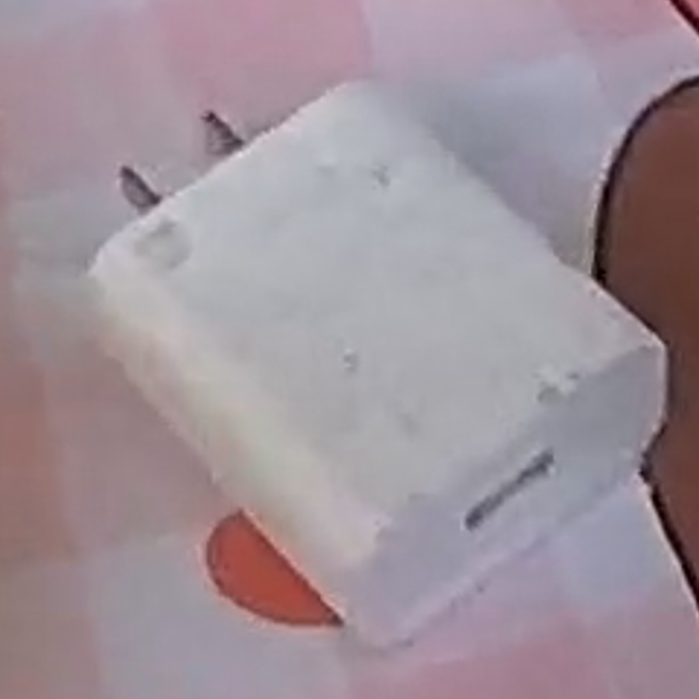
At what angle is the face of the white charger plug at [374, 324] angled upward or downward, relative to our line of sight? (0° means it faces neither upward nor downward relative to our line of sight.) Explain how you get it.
Normal (right, down, forward): (-0.09, -0.49, -0.87)
Result: Up by 30 degrees.

